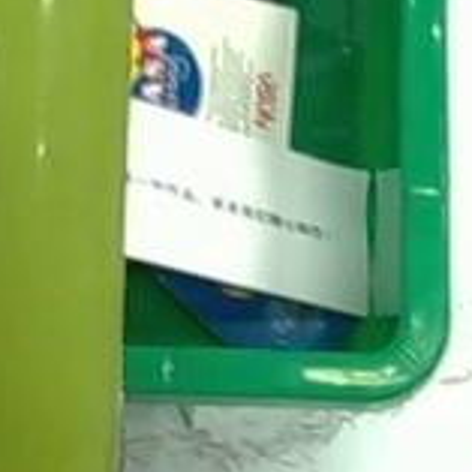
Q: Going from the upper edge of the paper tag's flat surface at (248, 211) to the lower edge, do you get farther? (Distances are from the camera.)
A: No
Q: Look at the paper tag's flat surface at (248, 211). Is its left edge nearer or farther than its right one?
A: Nearer
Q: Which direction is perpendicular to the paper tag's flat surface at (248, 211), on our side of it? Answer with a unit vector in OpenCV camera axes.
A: [0.57, -0.31, -0.76]
